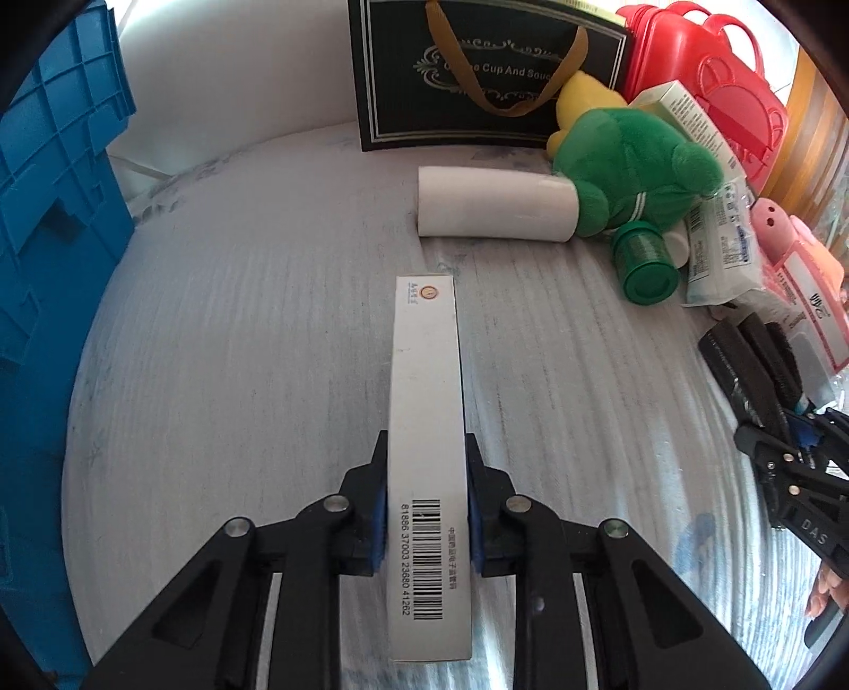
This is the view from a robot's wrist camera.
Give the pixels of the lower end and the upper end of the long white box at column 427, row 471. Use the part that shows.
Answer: column 429, row 662 and column 425, row 274
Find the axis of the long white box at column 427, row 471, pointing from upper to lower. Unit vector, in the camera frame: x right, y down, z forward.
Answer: x=0.01, y=0.85, z=-0.52
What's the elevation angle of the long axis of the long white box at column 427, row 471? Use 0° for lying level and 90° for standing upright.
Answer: 0 degrees.
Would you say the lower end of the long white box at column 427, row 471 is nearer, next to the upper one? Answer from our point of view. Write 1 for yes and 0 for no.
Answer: 1
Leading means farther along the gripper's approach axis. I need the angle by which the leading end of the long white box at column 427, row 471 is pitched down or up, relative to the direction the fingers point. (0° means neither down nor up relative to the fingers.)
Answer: Up by 46 degrees.
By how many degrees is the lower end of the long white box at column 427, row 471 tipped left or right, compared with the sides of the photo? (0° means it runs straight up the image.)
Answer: Right by 1 degree.
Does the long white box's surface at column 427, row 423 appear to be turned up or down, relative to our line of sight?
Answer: Up.
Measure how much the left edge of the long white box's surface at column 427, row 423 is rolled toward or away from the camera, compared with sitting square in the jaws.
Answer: Away by 1 degree.
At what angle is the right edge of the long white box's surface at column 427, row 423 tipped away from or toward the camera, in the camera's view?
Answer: 0 degrees.
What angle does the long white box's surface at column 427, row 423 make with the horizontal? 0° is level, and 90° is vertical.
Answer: 1 degree.
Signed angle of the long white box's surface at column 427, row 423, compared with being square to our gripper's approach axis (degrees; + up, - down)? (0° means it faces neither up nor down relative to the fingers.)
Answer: 43
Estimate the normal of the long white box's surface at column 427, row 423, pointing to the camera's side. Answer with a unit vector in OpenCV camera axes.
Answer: x=-0.01, y=-0.51, z=-0.86
